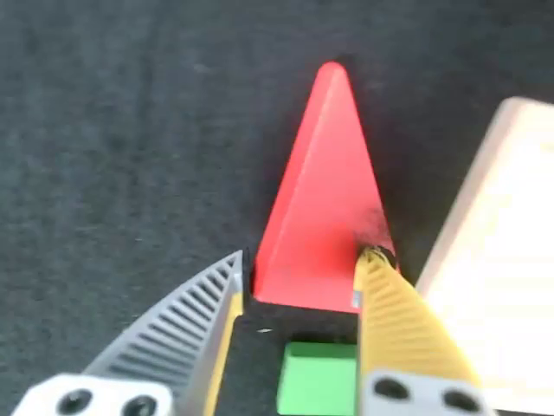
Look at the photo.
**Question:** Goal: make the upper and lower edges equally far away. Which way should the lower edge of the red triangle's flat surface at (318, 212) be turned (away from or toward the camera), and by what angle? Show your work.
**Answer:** Normal (right, down, forward): [0.21, 0.49, -0.84]
Result: Turn it 32° toward the camera

